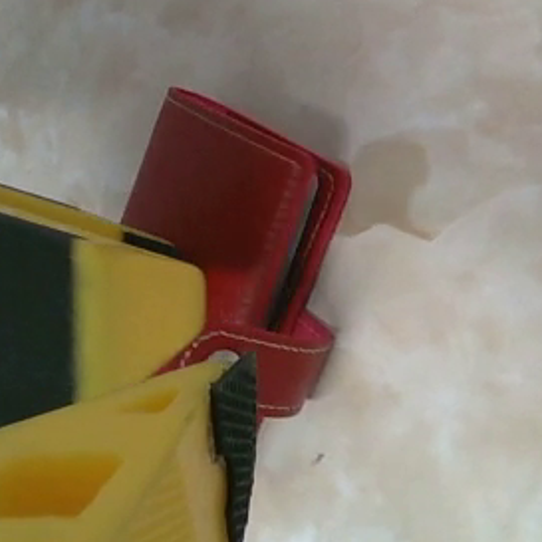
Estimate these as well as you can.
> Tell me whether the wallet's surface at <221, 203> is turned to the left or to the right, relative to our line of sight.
Left
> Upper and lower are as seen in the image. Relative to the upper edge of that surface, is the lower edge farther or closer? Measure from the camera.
Closer
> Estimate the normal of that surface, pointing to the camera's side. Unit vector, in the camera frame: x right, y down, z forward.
[-0.72, -0.10, -0.68]
